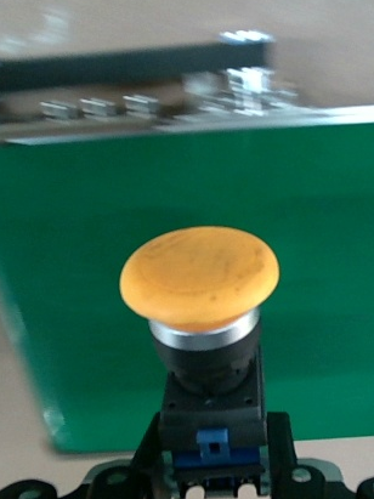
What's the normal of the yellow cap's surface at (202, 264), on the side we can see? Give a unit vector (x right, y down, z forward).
(-0.13, -0.81, -0.58)
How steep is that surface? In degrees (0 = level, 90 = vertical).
80°.
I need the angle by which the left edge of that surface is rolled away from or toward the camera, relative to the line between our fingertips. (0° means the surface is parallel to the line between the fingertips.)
Away from the camera by 2°.
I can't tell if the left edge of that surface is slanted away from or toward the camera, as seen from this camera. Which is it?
Away from the camera.
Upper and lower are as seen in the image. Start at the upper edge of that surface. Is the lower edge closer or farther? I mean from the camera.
Closer.
